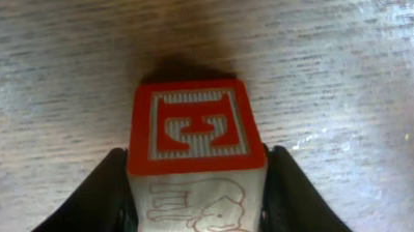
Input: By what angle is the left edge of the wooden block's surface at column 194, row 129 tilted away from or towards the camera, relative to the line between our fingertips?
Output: away by 3 deg
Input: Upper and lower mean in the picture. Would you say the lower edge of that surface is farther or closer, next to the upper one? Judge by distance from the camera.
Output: closer
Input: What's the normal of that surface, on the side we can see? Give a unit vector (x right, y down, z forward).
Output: x=0.01, y=-0.66, z=-0.75
